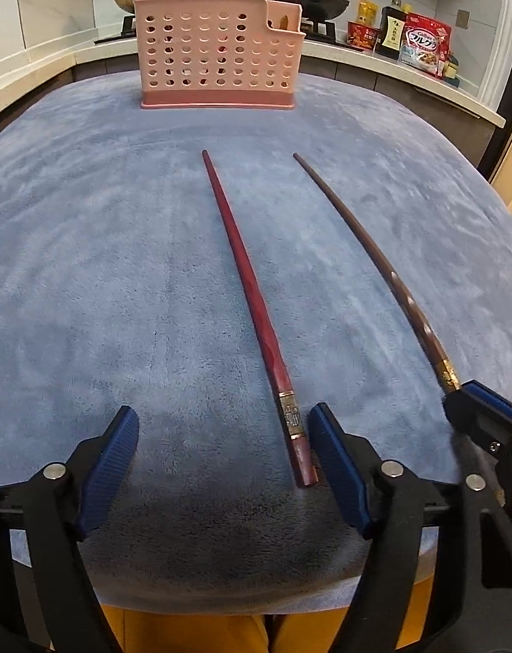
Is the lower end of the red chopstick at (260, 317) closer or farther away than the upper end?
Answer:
closer
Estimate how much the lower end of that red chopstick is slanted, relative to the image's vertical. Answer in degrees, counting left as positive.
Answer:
-17
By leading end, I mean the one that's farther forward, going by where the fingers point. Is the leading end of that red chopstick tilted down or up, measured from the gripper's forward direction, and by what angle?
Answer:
up by 44 deg
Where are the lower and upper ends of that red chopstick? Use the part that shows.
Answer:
(308, 486) and (203, 150)
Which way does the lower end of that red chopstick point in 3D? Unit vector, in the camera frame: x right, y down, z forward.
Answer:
x=0.25, y=0.85, z=-0.47
